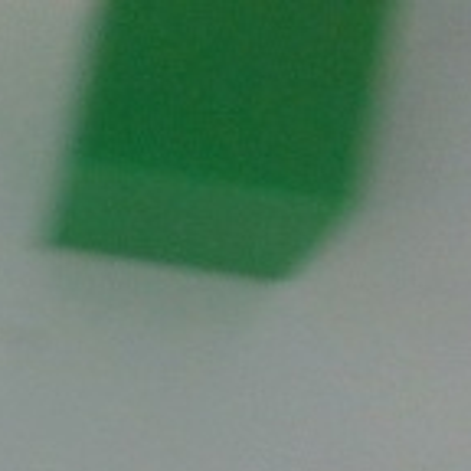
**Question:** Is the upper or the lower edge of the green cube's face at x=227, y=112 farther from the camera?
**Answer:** Upper

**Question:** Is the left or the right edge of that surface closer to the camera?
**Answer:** Left

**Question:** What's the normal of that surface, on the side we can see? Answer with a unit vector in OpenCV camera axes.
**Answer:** [0.18, -0.11, -0.98]

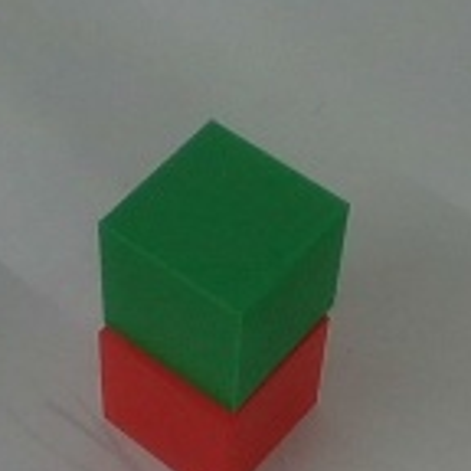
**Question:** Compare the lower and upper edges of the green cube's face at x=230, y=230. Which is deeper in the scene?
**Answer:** Upper

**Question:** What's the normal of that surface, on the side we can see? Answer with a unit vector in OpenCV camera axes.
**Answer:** [0.02, -0.57, -0.82]

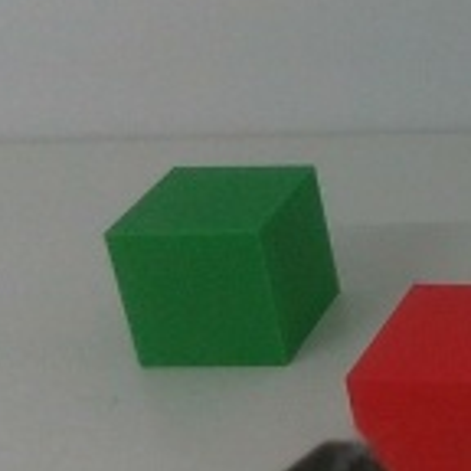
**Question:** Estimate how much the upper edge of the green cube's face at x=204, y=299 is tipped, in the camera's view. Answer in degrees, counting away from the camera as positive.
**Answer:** -31

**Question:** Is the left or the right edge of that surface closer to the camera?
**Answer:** Right

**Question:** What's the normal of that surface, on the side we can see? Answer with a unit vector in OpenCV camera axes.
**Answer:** [-0.26, 0.45, -0.85]

